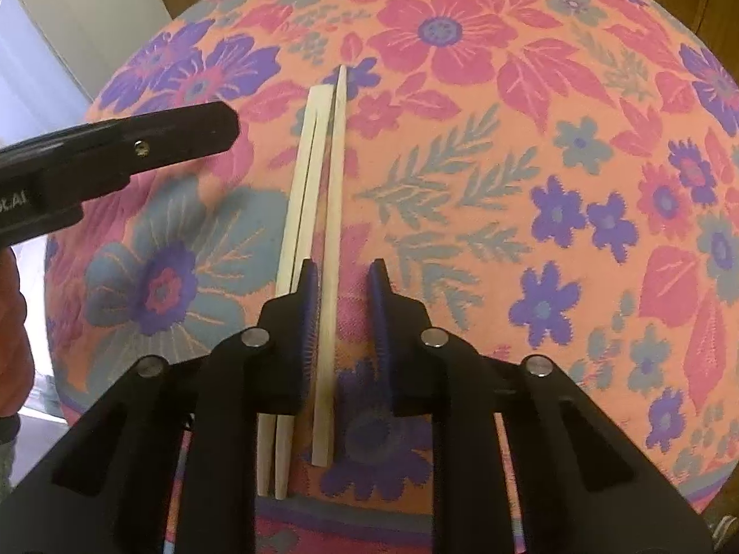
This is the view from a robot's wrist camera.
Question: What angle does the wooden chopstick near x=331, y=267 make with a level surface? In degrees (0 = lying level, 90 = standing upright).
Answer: 1°

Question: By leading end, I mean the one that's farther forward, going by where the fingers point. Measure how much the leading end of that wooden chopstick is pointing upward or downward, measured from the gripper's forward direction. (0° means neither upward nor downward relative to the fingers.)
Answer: 45° up

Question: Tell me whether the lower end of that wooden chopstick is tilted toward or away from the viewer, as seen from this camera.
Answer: toward

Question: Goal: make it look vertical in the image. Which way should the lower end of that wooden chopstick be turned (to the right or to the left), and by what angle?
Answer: turn it 3° right

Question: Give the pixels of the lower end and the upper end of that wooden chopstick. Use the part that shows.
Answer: x=320, y=466 and x=343, y=65

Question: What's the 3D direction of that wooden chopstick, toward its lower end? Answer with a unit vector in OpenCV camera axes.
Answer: x=-0.01, y=0.96, z=-0.27

